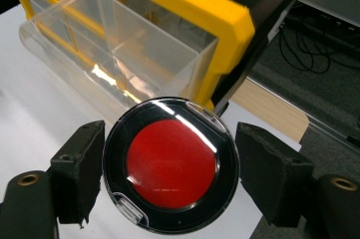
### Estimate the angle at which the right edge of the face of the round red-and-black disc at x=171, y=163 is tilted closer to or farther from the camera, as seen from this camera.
farther from the camera by 4°

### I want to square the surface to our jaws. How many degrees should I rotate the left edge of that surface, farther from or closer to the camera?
turn it closer to the camera by 3°

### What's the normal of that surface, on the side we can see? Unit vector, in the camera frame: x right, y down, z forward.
(0.10, -0.29, -0.95)

